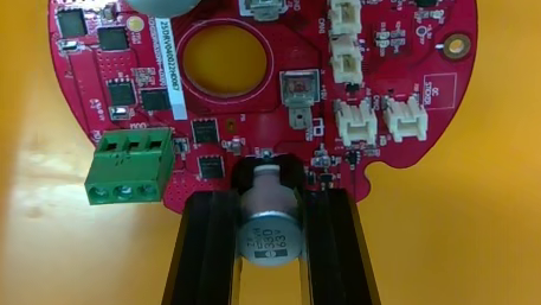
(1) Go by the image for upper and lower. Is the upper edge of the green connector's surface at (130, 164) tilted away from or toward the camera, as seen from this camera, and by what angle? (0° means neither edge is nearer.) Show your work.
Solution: Normal (right, down, forward): [0.03, -0.73, -0.68]
Result: 47 degrees away
